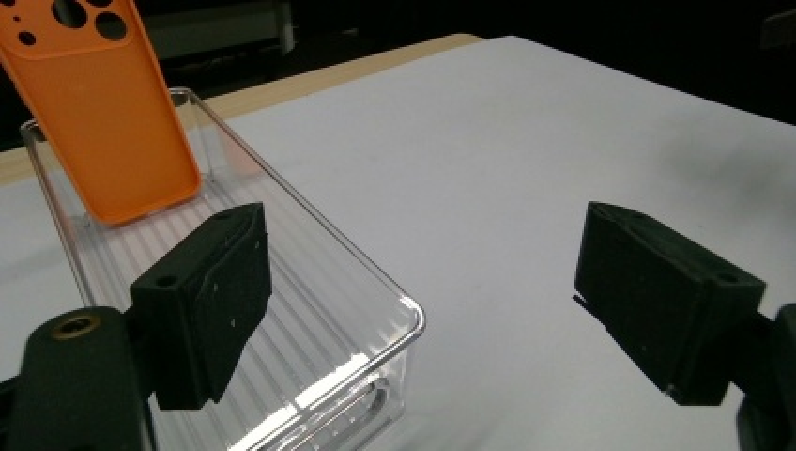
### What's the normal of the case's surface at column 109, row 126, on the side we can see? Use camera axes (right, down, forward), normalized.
x=0.63, y=0.27, z=-0.72

